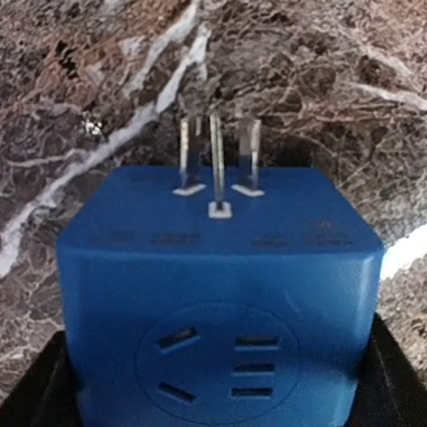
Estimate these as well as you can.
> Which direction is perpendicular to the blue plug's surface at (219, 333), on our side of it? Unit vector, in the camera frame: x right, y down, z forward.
x=0.01, y=0.29, z=-0.96
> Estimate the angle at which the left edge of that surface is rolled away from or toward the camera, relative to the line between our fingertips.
away by 3 degrees
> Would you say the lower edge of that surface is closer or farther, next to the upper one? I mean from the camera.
farther
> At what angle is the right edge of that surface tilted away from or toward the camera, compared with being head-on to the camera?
away by 1 degree
